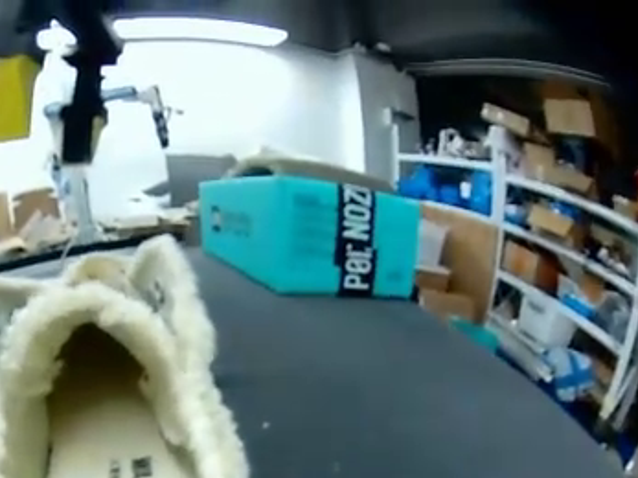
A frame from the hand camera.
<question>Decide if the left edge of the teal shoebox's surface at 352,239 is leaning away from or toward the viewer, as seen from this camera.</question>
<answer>toward</answer>
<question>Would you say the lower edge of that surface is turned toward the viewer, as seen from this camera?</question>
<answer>no</answer>
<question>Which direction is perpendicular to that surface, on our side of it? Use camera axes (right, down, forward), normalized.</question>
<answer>x=0.52, y=0.12, z=-0.85</answer>
